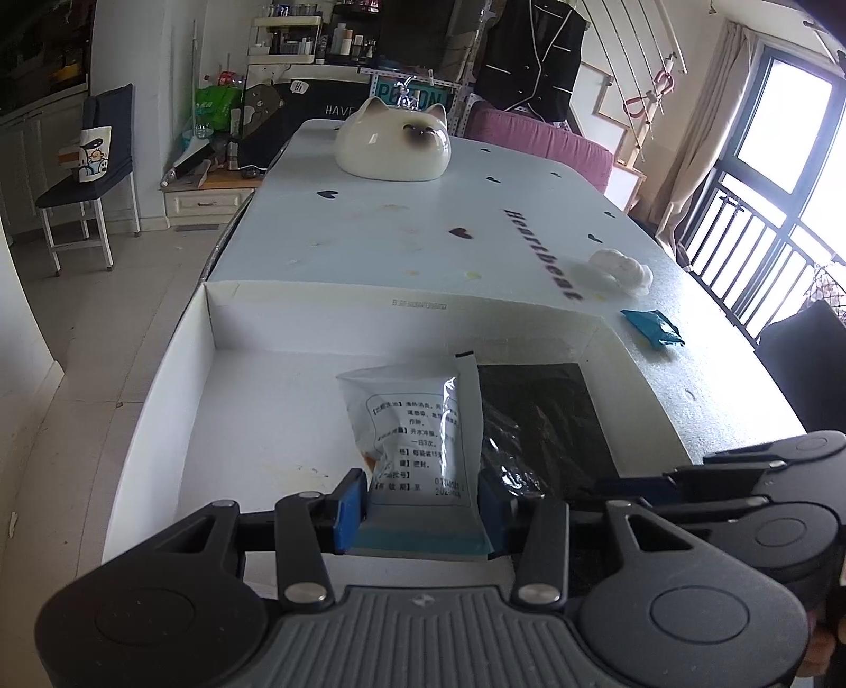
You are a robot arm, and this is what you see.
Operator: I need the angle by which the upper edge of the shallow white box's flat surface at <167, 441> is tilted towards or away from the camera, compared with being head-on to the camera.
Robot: 4° towards
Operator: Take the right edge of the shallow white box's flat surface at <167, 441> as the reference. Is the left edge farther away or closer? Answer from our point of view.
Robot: closer
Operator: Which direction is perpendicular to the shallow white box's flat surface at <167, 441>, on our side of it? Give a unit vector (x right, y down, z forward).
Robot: x=0.98, y=0.03, z=0.19
